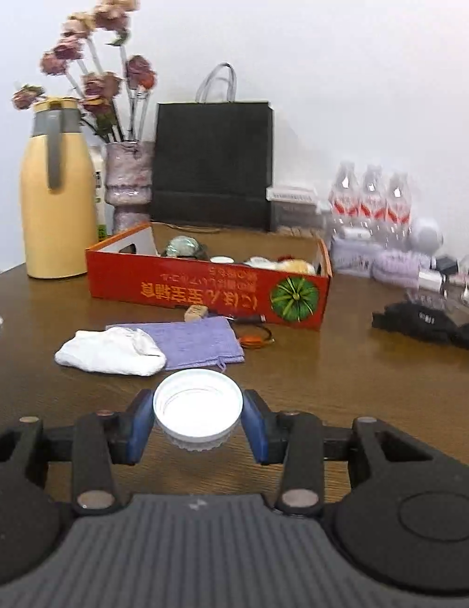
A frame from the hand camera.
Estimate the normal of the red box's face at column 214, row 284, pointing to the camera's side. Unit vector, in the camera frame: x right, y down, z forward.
[-0.19, 0.40, -0.89]

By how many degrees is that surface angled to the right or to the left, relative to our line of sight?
15° to the left

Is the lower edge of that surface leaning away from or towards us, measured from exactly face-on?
Away from us

